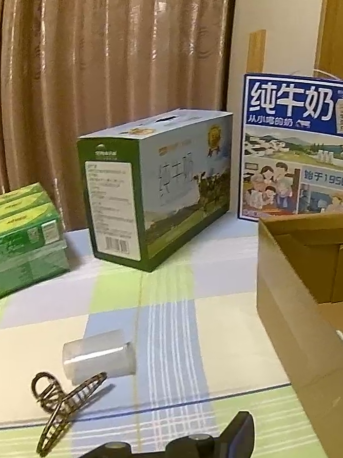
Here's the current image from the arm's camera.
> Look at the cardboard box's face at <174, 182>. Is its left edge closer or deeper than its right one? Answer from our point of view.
closer
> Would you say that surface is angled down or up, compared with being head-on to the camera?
down
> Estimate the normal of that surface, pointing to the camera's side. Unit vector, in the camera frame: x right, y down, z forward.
(0.82, 0.16, -0.54)
